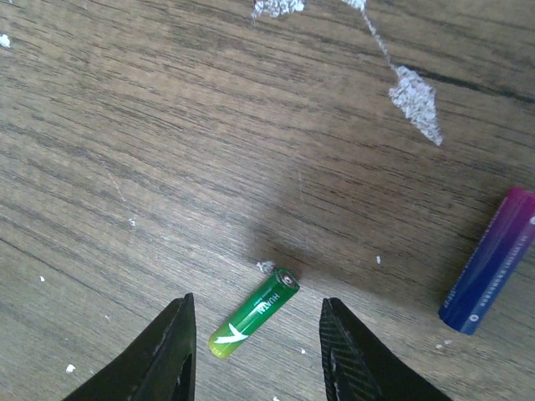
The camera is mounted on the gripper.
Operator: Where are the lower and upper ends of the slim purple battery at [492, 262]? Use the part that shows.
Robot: [453, 328] and [533, 193]
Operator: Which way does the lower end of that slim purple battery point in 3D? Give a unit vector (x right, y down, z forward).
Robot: (-0.34, 0.91, 0.25)
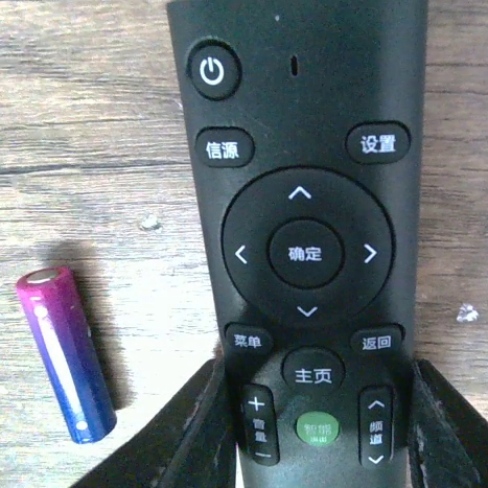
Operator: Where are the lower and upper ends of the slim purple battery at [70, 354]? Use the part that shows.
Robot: [96, 441] and [44, 269]
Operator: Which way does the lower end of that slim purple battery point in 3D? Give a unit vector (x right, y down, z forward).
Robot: (0.10, 0.93, 0.36)
